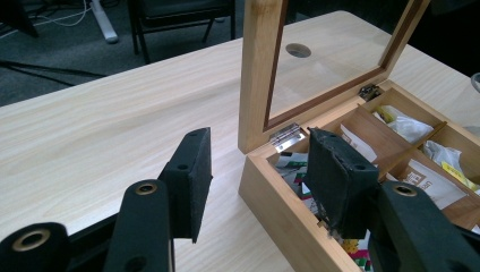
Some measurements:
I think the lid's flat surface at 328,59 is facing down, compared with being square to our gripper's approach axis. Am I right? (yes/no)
yes

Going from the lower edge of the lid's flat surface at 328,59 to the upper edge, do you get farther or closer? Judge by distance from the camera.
closer

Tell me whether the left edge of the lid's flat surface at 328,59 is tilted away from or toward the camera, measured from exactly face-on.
toward the camera

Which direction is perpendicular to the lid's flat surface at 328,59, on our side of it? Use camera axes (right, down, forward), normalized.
x=0.58, y=0.41, z=-0.70

